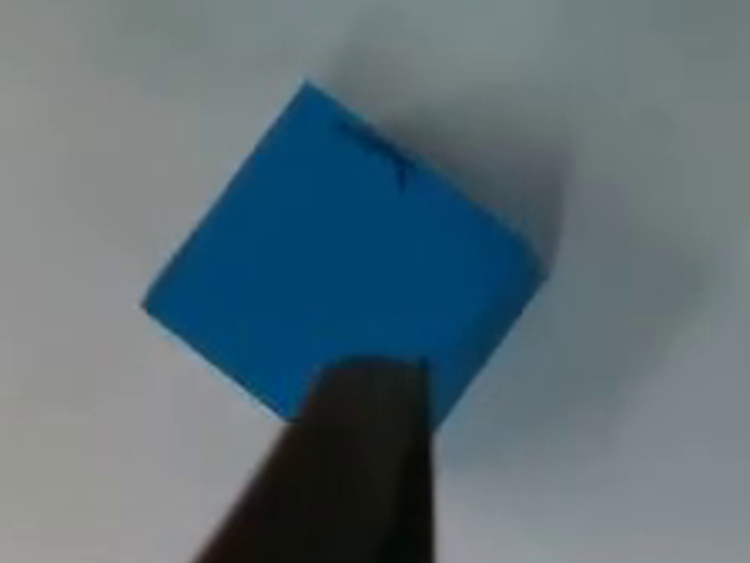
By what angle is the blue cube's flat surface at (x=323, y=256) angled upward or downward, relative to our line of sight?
6 degrees up.
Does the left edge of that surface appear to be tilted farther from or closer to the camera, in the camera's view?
Farther.
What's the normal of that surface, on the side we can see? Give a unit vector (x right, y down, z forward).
x=-0.17, y=-0.10, z=-0.98
